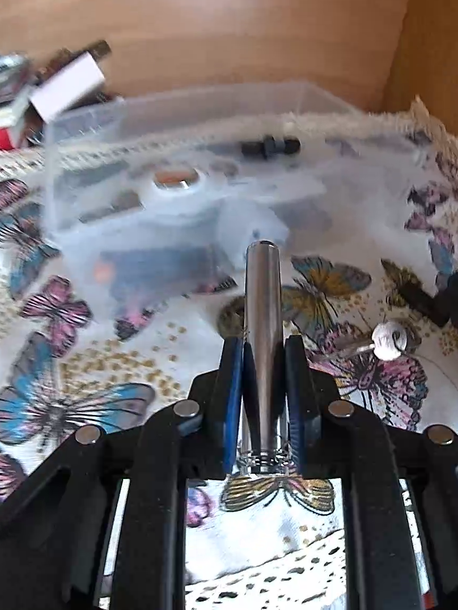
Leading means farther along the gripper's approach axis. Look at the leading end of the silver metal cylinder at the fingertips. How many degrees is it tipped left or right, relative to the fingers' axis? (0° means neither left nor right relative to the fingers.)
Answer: 0°.
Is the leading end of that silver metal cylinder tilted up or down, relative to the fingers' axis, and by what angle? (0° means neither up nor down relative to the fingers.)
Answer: Up by 33°.
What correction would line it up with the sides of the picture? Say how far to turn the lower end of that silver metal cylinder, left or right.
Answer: Turn it left by 1°.
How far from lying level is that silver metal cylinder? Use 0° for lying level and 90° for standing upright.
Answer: 0°.
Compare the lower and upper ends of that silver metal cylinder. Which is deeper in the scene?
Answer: The upper end.
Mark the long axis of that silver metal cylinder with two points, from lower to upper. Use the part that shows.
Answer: (266,473) and (263,241)
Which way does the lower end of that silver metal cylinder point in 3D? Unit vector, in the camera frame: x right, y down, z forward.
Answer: x=-0.06, y=0.82, z=-0.57
